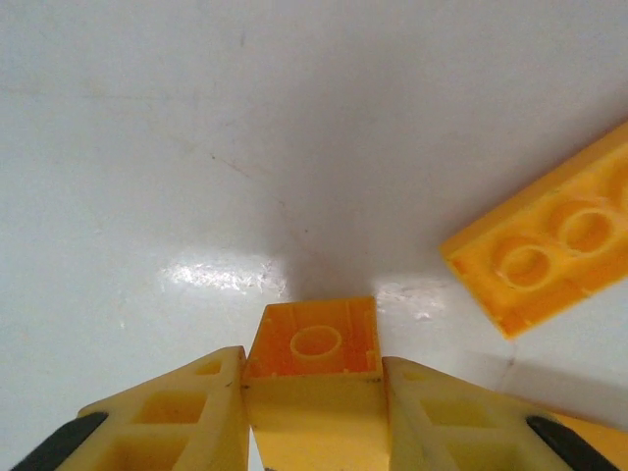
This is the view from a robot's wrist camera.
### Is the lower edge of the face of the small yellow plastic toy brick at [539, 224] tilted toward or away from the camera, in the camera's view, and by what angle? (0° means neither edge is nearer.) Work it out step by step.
Normal (right, down, forward): (-0.15, 0.32, -0.93)
Result: 19 degrees away

